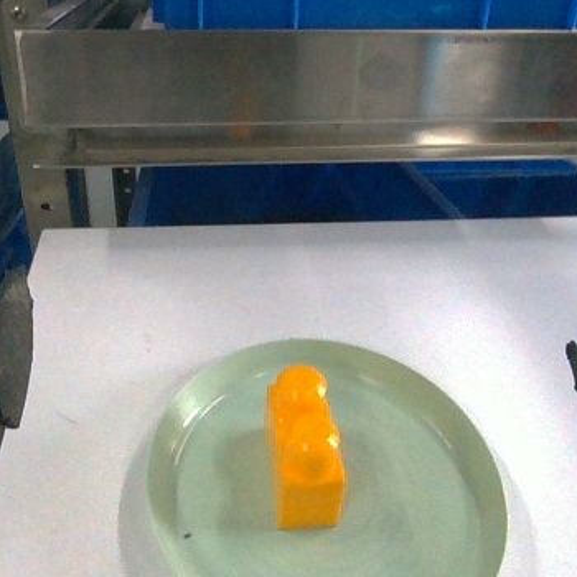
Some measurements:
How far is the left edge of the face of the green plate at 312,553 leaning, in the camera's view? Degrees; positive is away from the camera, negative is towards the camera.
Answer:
-6
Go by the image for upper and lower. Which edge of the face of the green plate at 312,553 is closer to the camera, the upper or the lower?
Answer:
the lower edge
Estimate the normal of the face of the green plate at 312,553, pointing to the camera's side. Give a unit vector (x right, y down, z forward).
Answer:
x=0.06, y=-0.76, z=-0.64
